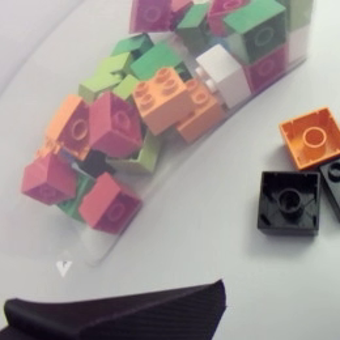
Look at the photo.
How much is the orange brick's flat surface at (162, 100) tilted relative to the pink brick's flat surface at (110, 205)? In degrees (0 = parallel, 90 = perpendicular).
3 degrees
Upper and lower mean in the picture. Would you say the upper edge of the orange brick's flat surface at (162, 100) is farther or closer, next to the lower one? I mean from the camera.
Closer
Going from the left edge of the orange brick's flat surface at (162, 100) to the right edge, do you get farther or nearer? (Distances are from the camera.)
Farther
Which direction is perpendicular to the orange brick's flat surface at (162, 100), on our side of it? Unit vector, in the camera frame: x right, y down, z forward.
x=0.57, y=0.63, z=-0.52
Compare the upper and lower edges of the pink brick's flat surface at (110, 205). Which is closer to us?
Upper
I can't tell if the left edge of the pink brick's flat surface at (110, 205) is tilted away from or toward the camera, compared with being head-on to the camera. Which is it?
Toward
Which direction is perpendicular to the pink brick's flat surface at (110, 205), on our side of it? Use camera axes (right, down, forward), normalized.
x=0.60, y=0.60, z=-0.54
